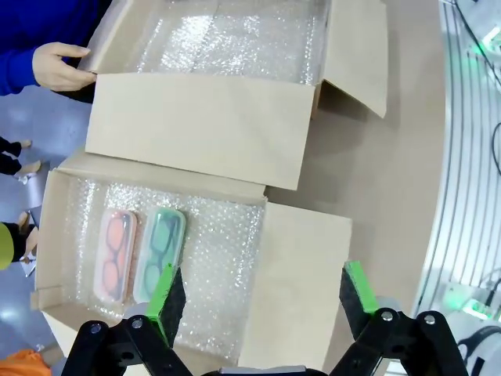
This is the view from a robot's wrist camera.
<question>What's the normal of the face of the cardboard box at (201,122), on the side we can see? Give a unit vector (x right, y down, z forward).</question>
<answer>[-0.21, -0.03, -0.98]</answer>
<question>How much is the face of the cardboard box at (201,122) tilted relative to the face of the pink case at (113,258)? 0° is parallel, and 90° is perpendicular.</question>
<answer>8 degrees.</answer>
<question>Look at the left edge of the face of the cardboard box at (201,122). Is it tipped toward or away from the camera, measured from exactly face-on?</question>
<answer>Away.</answer>
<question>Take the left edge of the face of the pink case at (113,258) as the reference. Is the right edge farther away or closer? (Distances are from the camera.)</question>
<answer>Closer.</answer>
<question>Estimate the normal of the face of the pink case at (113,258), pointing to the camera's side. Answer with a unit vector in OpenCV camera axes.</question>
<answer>[-0.15, -0.15, -0.98]</answer>
